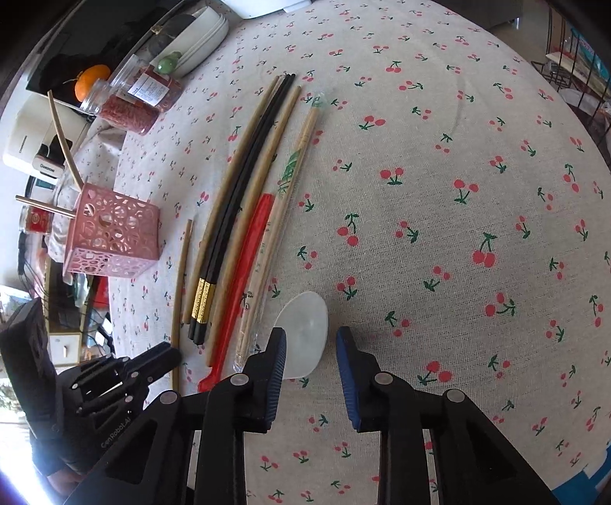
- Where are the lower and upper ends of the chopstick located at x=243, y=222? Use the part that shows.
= x=207, y=365 and x=299, y=86
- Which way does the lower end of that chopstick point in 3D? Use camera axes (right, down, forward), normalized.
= [-0.29, 0.96, -0.06]
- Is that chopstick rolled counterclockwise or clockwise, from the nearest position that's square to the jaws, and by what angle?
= 17 degrees clockwise.
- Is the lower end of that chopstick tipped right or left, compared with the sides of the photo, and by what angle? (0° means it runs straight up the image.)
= 18 degrees left.
